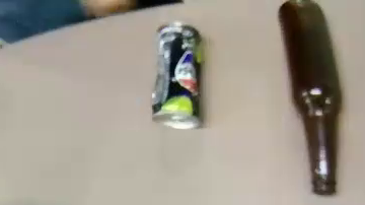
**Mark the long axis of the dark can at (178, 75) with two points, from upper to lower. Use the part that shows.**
(179, 22) and (175, 128)

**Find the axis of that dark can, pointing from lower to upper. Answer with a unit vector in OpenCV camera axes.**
(0.06, -0.93, 0.36)

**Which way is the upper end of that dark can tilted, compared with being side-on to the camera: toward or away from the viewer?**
Away.

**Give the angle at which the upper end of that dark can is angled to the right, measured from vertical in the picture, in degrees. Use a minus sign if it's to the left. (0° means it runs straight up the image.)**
2

